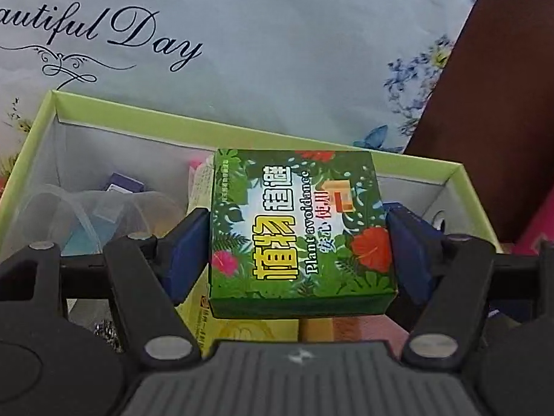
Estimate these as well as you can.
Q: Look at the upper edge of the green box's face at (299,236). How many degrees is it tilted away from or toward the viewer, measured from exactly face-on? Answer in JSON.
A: {"direction": "away", "degrees": 23}
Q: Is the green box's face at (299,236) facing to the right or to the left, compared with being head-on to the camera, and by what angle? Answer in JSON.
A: {"direction": "right", "degrees": 4}
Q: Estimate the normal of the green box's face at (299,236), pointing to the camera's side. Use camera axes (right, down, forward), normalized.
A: [0.02, -0.45, -0.89]
